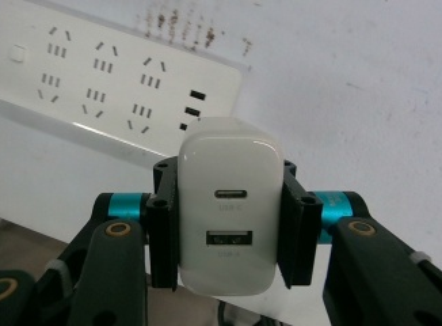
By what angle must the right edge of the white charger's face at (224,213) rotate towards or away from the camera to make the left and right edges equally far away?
Turn it 6° towards the camera
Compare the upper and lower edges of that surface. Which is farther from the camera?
The lower edge
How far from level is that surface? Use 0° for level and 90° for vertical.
7°
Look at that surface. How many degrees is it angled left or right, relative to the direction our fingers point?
1° left
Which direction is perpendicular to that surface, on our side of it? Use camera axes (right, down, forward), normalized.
[0.09, 0.25, -0.96]
